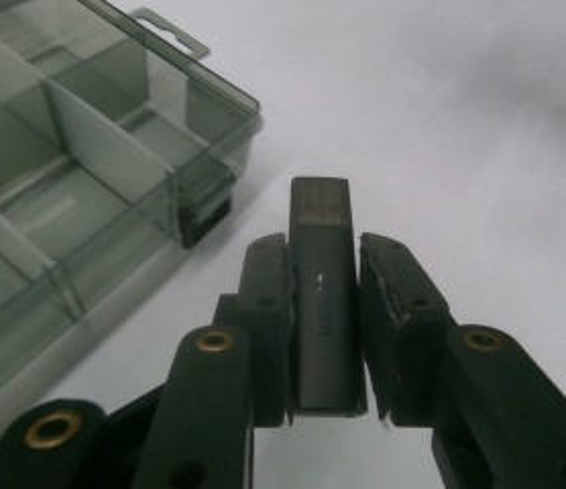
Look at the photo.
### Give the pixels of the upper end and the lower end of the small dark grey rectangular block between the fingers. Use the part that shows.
(x=321, y=176) and (x=332, y=416)

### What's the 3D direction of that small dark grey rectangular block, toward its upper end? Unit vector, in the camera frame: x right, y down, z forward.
(0.03, -0.74, 0.67)

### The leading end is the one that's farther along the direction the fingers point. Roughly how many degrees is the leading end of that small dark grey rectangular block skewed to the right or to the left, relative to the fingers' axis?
2° right

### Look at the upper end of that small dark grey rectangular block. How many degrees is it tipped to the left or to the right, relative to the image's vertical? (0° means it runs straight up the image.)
3° left

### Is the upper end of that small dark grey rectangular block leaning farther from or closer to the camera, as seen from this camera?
farther

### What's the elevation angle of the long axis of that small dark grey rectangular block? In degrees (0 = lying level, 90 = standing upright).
10°

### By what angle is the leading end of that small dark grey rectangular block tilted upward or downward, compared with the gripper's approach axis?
31° up

